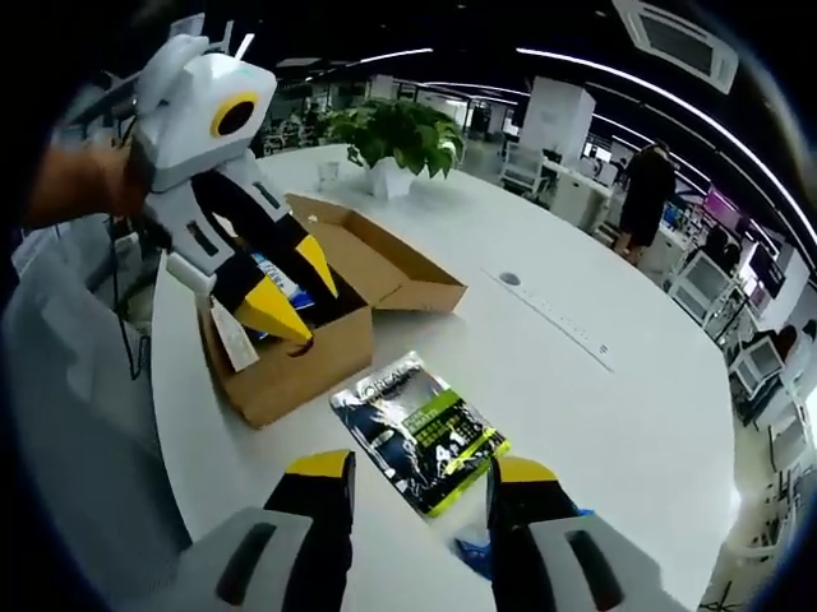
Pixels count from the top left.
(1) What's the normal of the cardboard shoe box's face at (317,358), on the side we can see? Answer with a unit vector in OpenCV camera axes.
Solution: [0.64, 0.54, -0.54]
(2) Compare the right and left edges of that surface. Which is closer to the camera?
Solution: Left.
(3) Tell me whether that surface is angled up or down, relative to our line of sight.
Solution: Down.
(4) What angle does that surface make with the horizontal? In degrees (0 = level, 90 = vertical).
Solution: 89°.
